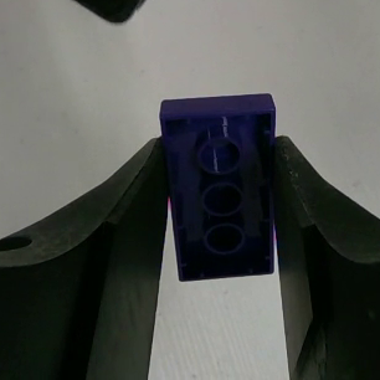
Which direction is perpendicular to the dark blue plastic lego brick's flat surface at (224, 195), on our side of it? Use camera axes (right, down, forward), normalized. x=-0.01, y=0.63, z=-0.77
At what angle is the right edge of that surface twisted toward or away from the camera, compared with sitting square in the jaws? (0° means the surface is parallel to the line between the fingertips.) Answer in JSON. {"direction": "away", "degrees": 4}
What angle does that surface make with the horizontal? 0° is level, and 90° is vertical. 45°
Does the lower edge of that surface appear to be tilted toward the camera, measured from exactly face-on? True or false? false
